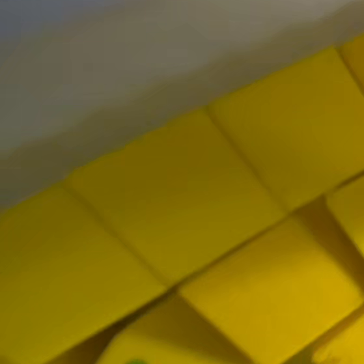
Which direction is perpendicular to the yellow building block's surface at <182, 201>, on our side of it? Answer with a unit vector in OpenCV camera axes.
(-0.38, 0.15, -0.91)
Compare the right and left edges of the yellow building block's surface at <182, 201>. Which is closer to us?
right
